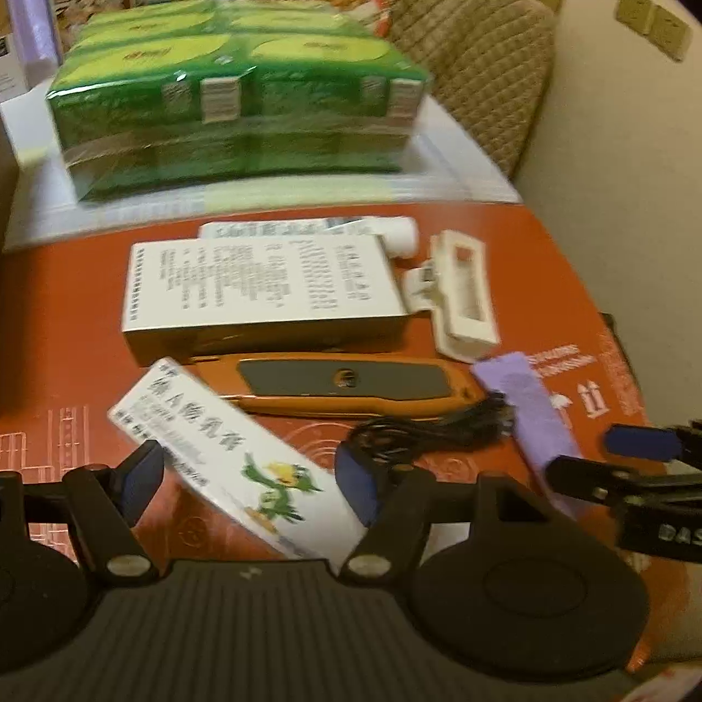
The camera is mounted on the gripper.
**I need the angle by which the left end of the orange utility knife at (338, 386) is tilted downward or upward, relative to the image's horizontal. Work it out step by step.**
Ends: left (191, 379); right (484, 389)
Result: 2 degrees up

